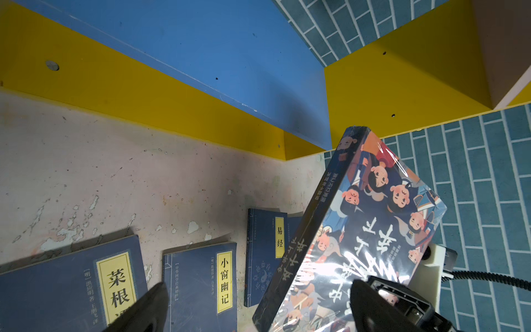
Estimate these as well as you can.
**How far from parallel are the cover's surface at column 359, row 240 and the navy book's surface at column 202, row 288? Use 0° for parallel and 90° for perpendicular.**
31°.

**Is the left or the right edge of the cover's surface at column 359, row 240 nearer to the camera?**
Left.

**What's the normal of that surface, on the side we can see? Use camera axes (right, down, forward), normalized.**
x=0.35, y=0.00, z=-0.94

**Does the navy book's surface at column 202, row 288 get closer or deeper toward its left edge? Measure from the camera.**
Closer.

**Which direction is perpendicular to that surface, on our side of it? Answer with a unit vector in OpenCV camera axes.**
x=0.74, y=-0.20, z=-0.64

